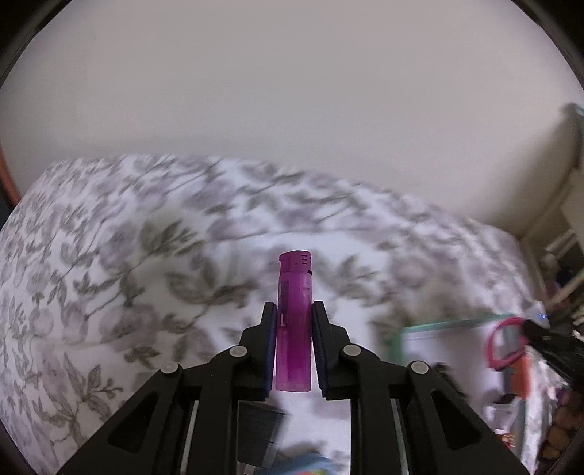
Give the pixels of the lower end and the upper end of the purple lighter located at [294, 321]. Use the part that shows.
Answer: [291, 392] and [296, 250]
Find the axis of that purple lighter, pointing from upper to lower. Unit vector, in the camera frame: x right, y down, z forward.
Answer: (-0.04, 0.88, -0.47)
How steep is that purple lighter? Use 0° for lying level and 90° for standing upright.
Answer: 10 degrees.
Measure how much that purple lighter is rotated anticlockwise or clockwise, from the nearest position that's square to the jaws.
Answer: 3 degrees clockwise.
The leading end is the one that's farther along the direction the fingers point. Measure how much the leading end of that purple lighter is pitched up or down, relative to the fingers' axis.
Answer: 50 degrees up.
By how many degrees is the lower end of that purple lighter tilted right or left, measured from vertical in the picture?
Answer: 2 degrees left.
